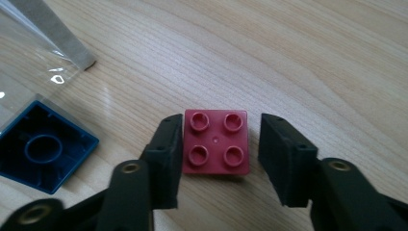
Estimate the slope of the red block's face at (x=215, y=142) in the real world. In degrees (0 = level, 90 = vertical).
4 degrees.
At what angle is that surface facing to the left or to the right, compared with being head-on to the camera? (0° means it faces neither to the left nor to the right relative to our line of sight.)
0 degrees.
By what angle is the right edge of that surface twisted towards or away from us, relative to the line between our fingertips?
Towards by 3 degrees.
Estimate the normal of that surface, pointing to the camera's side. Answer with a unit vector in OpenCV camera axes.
(-0.05, -0.26, -0.96)
